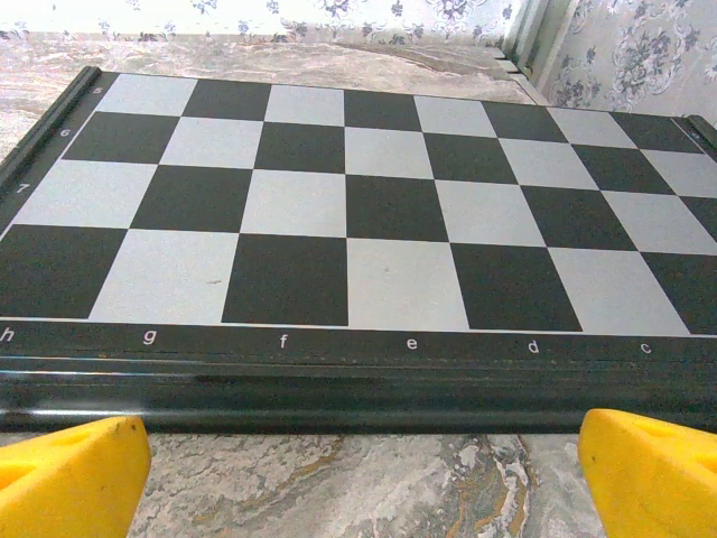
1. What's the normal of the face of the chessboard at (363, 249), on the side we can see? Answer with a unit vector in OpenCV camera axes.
[0.10, -0.66, -0.75]
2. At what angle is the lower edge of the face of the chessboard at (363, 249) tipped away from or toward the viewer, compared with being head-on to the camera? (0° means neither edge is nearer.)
toward by 44°
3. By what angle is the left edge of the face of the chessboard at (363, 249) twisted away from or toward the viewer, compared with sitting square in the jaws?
toward by 7°
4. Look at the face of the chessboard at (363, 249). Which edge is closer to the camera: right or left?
left
